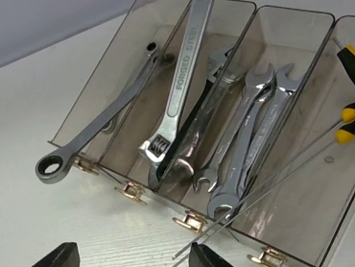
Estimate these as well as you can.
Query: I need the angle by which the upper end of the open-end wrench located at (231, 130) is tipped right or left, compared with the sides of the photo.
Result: Right by 27 degrees.
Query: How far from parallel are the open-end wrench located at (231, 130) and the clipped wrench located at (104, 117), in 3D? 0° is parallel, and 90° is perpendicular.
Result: 22 degrees.
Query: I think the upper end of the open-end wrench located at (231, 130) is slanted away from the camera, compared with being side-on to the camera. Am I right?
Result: Yes.
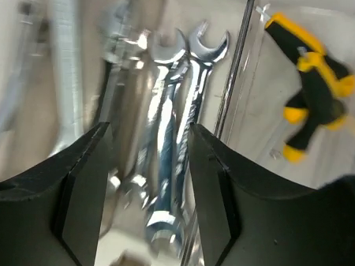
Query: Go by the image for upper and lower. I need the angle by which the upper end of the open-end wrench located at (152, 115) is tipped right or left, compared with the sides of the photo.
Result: Right by 13 degrees.
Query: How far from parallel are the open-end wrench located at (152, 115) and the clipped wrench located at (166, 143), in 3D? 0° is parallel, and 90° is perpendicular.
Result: 11 degrees.
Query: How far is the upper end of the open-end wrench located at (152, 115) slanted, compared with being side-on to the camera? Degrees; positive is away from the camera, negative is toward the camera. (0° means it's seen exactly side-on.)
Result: -10
